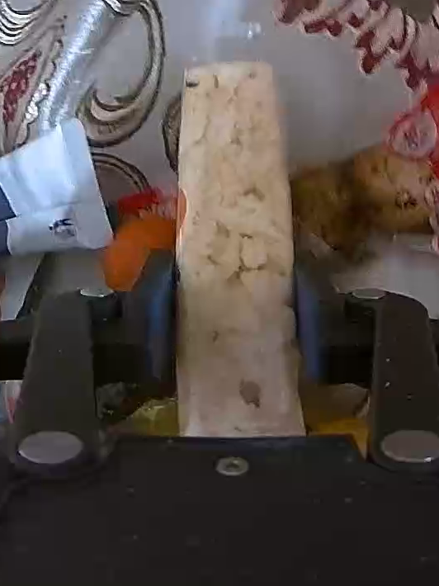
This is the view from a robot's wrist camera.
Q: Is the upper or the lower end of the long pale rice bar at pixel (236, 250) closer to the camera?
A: lower
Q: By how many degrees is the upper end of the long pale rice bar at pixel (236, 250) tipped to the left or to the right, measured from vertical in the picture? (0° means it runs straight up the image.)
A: 2 degrees left
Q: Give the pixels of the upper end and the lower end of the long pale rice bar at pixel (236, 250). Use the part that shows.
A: (228, 62) and (244, 437)
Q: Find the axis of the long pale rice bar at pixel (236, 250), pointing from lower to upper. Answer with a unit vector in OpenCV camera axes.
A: [-0.02, -0.88, 0.47]
